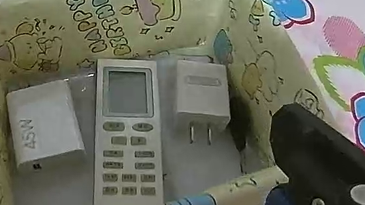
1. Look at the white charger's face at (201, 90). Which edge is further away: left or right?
Right.
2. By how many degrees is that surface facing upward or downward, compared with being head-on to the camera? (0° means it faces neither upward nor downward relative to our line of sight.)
33 deg up.
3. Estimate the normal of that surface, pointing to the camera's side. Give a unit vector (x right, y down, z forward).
x=0.19, y=-0.51, z=-0.84
